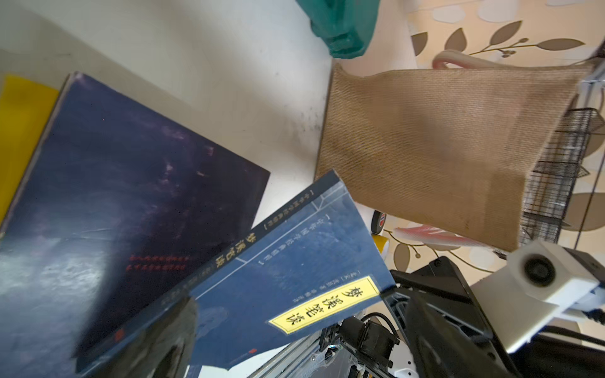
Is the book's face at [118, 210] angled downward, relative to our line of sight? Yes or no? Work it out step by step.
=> Normal (right, down, forward): (0.78, 0.23, -0.58)
Result: yes
